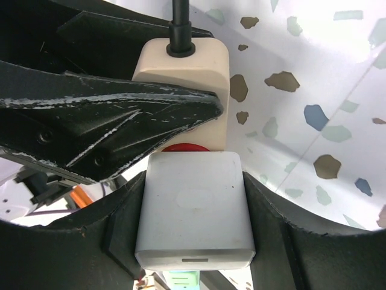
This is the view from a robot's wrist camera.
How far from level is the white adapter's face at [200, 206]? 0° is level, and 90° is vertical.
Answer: 87°.
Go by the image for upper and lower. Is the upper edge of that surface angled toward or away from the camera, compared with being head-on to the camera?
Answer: Away.
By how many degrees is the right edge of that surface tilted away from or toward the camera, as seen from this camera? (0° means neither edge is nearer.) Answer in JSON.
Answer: {"direction": "away", "degrees": 1}
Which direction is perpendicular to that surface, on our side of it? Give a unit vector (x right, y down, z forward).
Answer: (-0.01, -0.64, -0.77)
